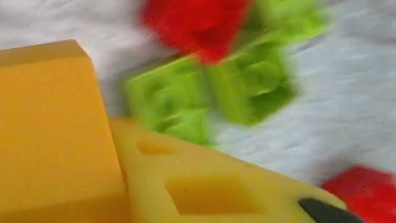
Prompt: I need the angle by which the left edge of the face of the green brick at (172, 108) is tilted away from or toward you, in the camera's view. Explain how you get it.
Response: Normal (right, down, forward): [0.54, 0.15, -0.83]
Result: 30° toward

